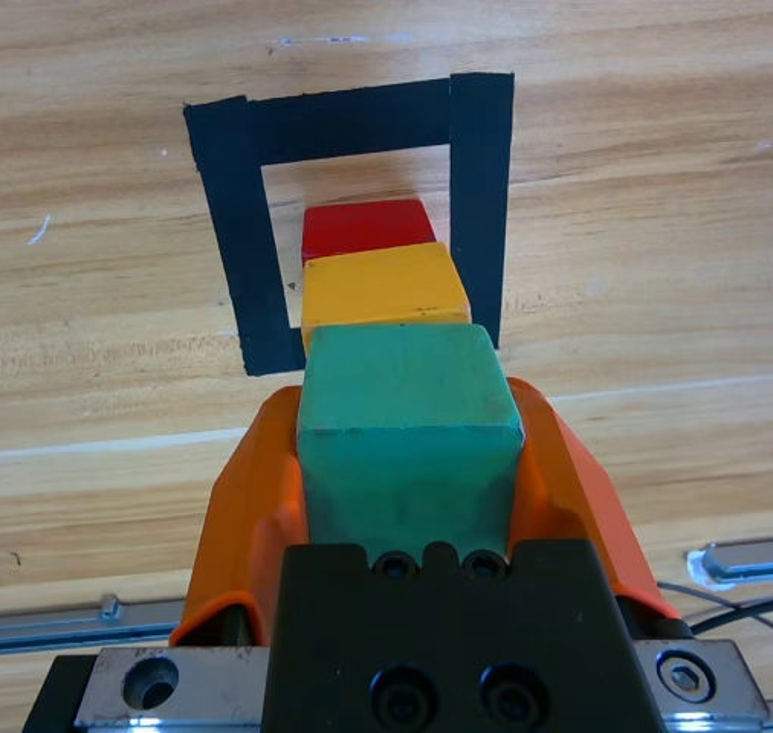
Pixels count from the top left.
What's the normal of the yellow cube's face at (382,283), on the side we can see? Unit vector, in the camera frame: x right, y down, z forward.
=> (-0.11, -0.78, -0.61)
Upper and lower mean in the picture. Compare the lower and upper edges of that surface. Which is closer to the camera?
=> lower
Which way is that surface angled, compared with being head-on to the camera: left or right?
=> left
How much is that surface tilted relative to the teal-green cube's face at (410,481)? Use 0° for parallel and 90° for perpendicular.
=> 84°
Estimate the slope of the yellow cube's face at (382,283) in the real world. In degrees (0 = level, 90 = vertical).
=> 87°
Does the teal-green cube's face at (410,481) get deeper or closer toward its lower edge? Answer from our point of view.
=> deeper
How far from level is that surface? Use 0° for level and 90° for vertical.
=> 4°
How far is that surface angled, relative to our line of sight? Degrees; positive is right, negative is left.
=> 7
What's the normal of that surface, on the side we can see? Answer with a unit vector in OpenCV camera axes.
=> (0.06, 0.52, -0.85)
